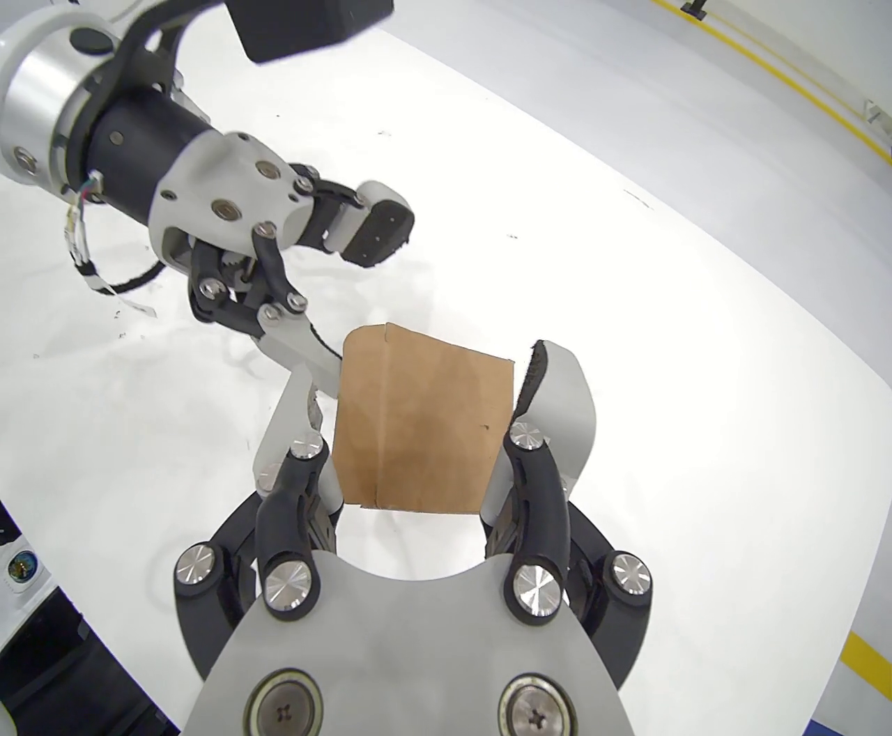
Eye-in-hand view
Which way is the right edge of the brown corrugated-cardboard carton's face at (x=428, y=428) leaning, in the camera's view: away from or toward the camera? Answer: away from the camera
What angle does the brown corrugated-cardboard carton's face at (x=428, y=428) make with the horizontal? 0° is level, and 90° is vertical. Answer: 27°
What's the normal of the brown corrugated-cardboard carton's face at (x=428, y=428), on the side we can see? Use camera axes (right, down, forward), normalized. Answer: (0.53, -0.13, -0.84)
